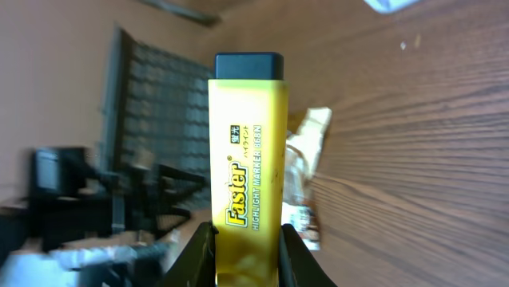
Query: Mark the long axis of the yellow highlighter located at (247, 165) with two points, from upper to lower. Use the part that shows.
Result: (249, 52) and (246, 286)
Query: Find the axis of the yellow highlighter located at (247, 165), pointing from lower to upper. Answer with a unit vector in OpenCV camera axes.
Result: [0.01, -0.98, -0.18]
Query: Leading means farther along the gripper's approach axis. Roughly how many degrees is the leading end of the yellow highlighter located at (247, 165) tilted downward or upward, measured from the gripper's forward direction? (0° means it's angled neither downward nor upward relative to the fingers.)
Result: upward by 75 degrees
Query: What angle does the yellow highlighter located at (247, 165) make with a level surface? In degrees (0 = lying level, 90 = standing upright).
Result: 10 degrees
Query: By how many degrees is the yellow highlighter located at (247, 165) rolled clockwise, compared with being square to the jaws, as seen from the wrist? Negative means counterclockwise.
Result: 0
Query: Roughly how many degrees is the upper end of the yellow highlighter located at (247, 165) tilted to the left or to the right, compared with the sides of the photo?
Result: to the right by 1 degree
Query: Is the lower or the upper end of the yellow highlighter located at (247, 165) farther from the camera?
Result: the lower end
